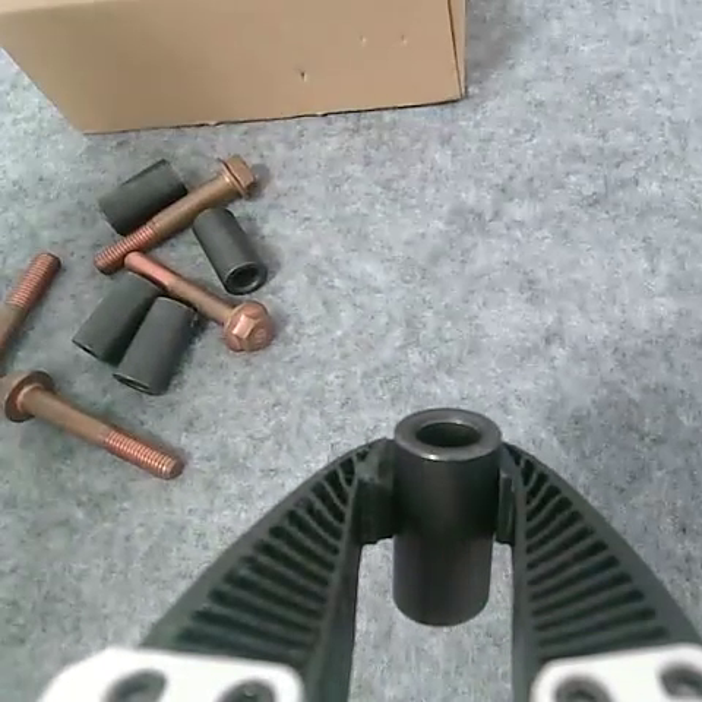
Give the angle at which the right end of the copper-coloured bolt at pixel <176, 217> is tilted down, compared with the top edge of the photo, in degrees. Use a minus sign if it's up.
-32
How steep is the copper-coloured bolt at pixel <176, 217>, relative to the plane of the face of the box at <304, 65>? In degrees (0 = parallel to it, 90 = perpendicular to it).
29 deg
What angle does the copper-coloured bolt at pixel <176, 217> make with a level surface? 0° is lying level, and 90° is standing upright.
4 deg
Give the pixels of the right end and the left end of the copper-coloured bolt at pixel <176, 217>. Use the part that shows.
<252, 170> and <96, 267>
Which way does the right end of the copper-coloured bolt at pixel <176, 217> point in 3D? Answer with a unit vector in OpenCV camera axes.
(0.82, -0.57, -0.02)
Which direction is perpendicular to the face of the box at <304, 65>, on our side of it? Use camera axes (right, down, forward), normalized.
(0.05, 0.92, -0.39)
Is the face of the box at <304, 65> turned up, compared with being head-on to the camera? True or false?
False
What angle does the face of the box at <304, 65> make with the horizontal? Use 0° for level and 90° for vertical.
87 deg
